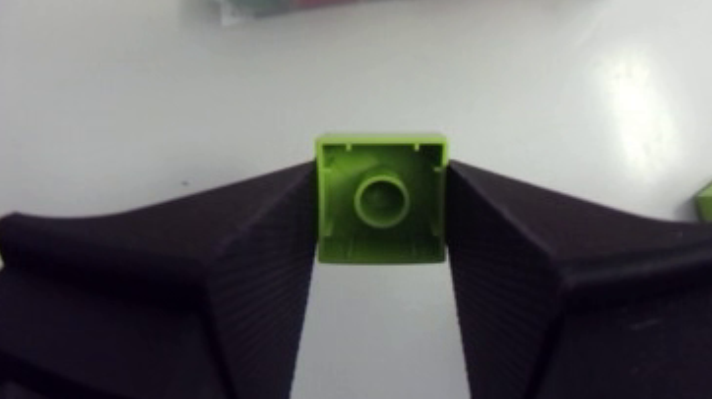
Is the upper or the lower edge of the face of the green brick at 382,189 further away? lower
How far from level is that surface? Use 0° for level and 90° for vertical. 15°
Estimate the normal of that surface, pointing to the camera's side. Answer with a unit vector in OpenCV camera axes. (-0.04, 0.29, -0.96)
